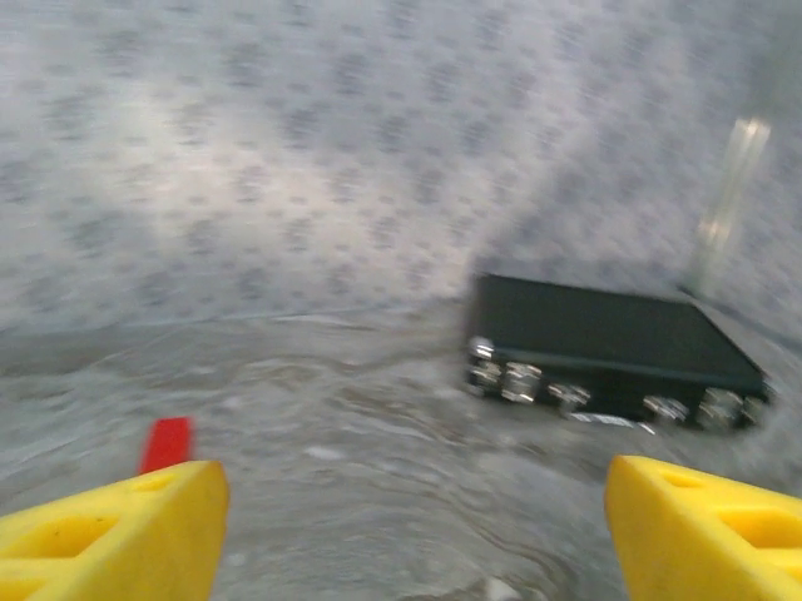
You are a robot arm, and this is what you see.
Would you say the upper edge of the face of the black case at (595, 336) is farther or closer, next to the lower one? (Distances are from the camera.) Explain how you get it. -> Normal (right, down, forward): x=0.09, y=-0.89, z=-0.45
Result: farther
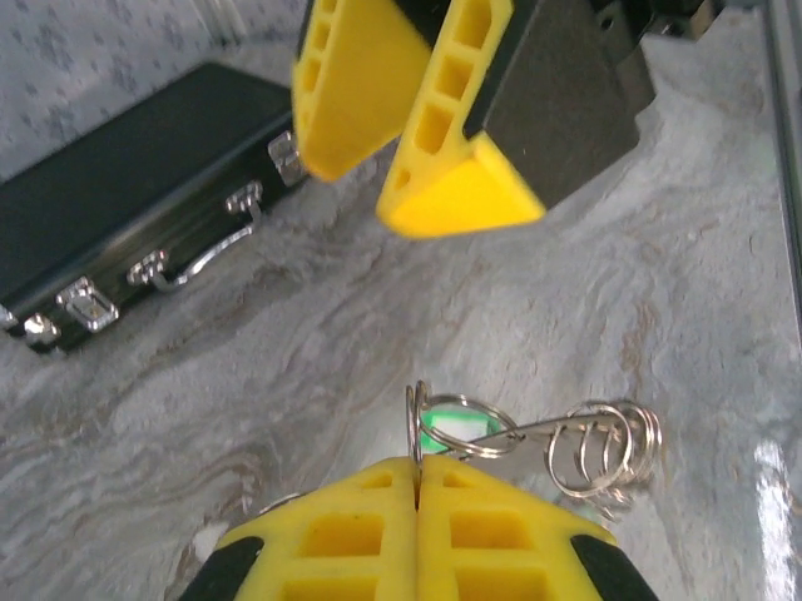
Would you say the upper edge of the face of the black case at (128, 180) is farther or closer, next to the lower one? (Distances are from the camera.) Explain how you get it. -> Normal (right, down, forward): x=-0.22, y=-0.60, z=-0.77
Result: farther
